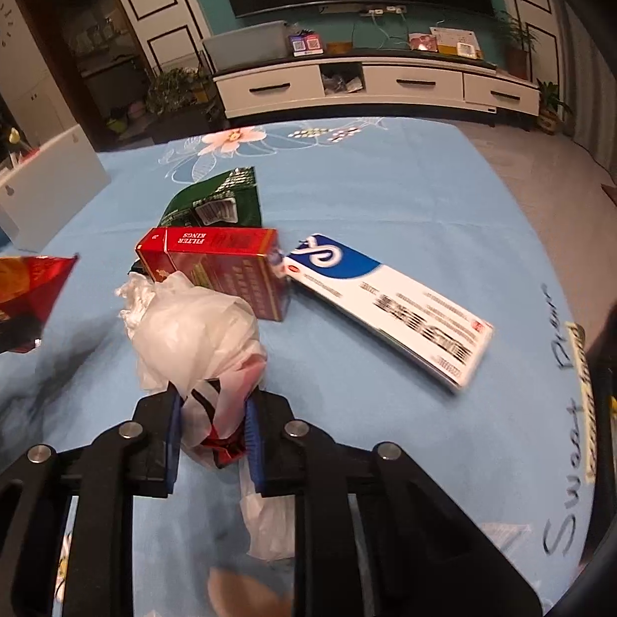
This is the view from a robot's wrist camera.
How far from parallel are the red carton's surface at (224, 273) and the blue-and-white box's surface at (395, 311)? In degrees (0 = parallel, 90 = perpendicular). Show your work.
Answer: Normal (right, down, forward): x=-0.19, y=0.76, z=-0.62
Other normal: x=-0.14, y=-0.57, z=-0.81
Result: 84 degrees
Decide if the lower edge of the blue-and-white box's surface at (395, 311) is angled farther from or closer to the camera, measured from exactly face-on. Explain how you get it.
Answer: Normal (right, down, forward): x=-0.14, y=-0.57, z=-0.81
Result: closer to the camera
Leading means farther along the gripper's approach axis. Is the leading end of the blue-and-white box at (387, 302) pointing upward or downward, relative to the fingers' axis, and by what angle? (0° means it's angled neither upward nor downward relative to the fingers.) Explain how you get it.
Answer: Ends: left (288, 246); right (480, 364)
Axis, right to left (right, down, forward): x=-0.73, y=-0.49, z=0.47
Fingers: x=-0.29, y=-0.30, z=0.91
Result: 19 degrees upward
